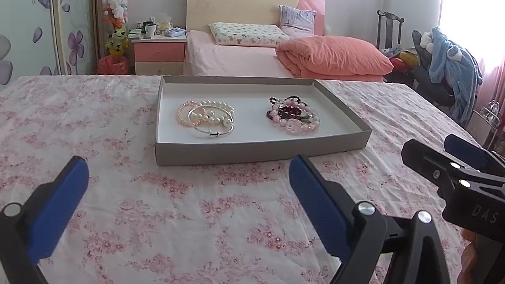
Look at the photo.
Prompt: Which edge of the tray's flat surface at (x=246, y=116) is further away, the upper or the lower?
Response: Upper

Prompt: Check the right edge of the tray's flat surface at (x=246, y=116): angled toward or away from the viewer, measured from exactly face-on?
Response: Away

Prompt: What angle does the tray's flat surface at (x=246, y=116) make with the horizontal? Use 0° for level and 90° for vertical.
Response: 2 deg

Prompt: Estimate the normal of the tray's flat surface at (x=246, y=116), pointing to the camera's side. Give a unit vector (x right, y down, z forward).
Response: [0.17, -0.78, -0.61]

